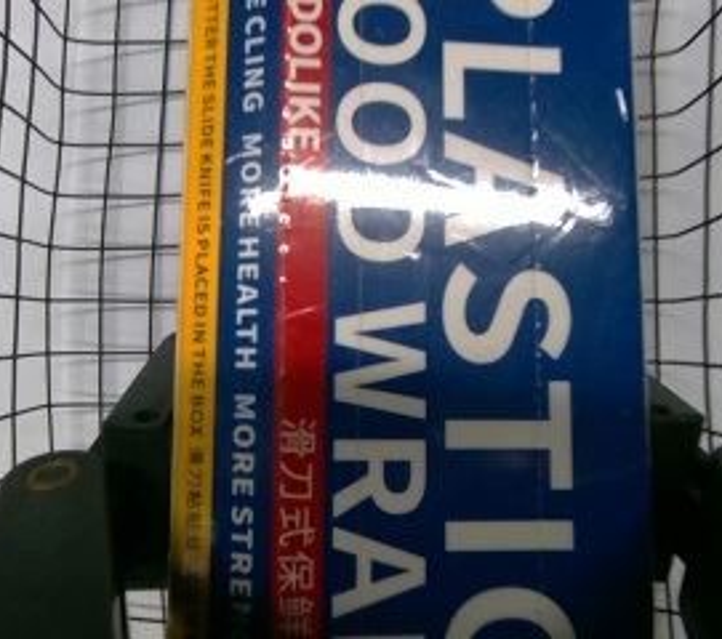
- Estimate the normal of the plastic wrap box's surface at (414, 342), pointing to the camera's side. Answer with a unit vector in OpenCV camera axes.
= (0.09, -0.07, -0.99)
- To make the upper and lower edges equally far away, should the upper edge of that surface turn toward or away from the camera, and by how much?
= Turn it 2 degrees toward the camera
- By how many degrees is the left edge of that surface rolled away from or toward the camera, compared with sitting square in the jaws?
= 1 degree toward the camera
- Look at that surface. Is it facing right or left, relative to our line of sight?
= Right
